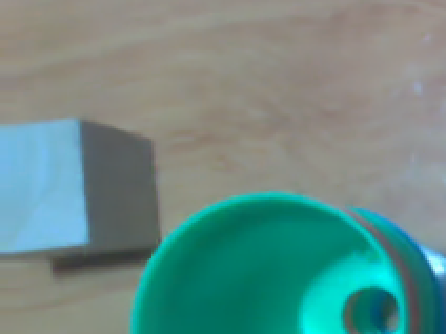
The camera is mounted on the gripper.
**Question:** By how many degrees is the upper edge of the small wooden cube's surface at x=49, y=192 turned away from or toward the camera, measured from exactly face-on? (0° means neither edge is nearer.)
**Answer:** 5 deg away from the camera

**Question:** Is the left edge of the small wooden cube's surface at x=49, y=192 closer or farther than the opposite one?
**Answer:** farther

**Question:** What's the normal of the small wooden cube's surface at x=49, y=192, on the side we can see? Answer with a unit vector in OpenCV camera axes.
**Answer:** [-0.42, -0.10, -0.90]

